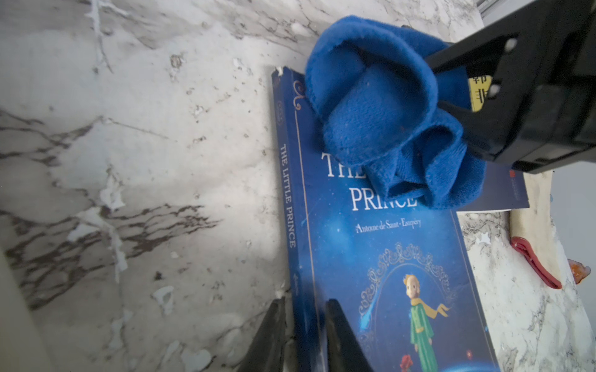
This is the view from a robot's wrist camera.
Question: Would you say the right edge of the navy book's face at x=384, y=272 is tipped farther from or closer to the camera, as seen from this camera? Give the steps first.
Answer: Normal (right, down, forward): (0.43, -0.23, -0.87)
Result: farther

